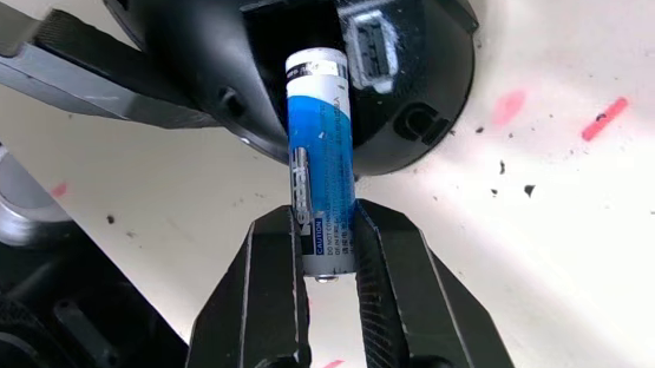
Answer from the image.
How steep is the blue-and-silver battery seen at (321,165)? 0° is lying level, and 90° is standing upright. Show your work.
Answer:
Ends: upper (314,48); lower (328,280)
Axis, lower to upper (right, down, forward): (-0.06, -0.97, 0.23)
Up: (-0.29, 0.21, -0.93)
Result: 24°.
